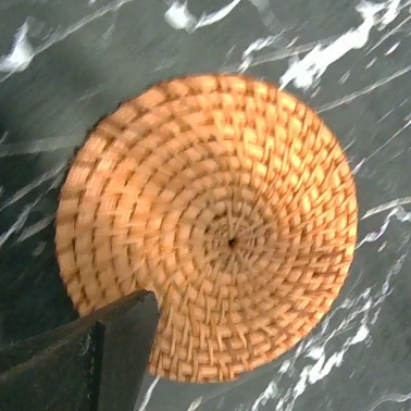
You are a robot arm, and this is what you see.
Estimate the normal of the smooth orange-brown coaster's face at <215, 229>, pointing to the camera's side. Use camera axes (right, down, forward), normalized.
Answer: [0.30, 0.14, -0.94]
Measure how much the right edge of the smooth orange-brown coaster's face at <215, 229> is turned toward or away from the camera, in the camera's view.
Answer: away by 19 degrees
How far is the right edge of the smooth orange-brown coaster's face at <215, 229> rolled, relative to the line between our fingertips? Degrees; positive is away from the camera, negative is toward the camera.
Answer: 29
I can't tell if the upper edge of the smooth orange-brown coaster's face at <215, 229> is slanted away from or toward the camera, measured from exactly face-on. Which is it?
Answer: toward
